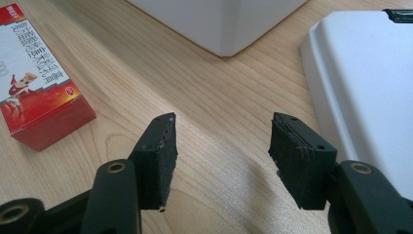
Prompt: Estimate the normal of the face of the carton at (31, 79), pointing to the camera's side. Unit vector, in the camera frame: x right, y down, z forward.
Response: [-0.02, -0.54, -0.84]

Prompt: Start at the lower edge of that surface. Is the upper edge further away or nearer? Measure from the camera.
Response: further away

